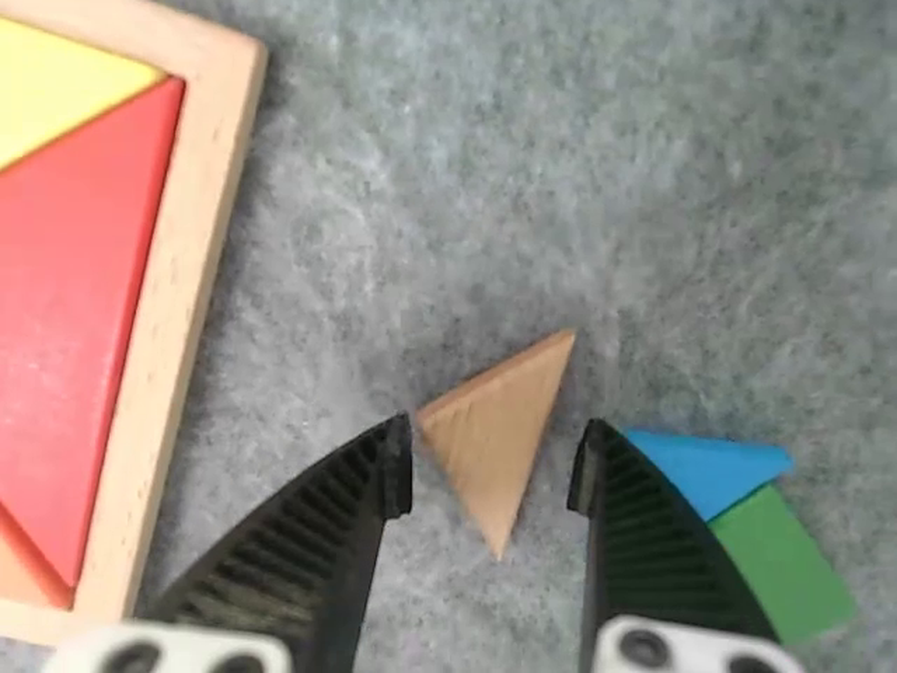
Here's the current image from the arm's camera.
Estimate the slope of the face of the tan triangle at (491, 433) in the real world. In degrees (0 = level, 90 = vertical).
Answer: 4°
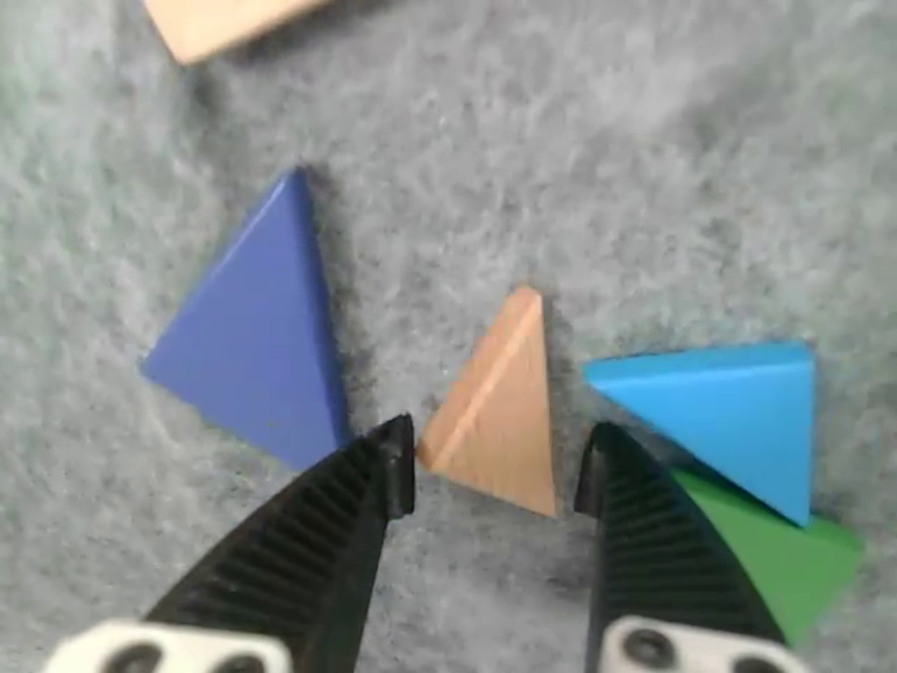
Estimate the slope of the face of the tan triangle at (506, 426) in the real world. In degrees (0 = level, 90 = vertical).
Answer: 18°
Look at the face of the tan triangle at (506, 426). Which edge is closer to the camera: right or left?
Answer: The left edge
